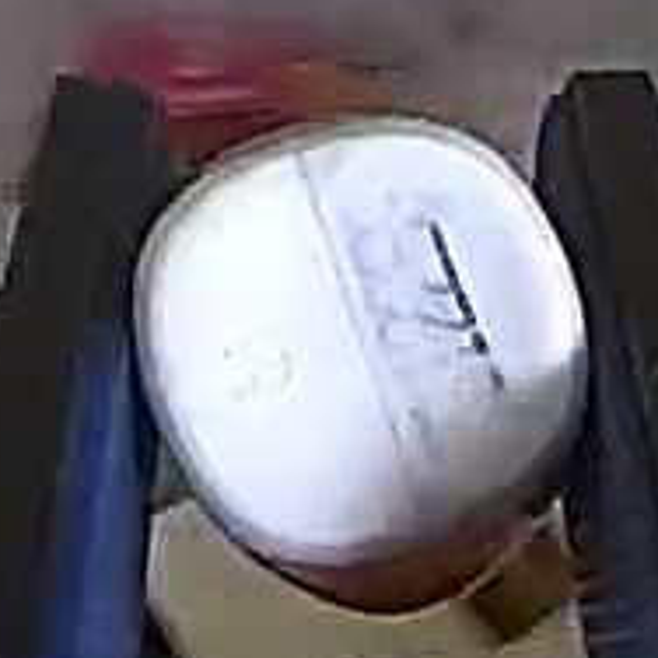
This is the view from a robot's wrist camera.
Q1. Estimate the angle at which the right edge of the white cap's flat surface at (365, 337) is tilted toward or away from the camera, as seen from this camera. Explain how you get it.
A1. Normal (right, down, forward): [-0.06, -0.20, -0.98]
Result: Toward the camera by 2°.

